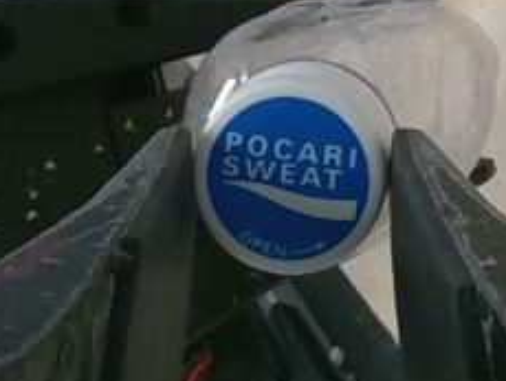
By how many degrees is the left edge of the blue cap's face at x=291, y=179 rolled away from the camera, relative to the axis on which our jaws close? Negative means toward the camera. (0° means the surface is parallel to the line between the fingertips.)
6
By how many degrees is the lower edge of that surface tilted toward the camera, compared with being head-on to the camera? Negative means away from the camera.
-13
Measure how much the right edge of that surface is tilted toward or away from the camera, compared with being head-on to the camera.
toward the camera by 8°
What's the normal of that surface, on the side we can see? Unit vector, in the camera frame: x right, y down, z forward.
x=-0.17, y=0.22, z=-0.96
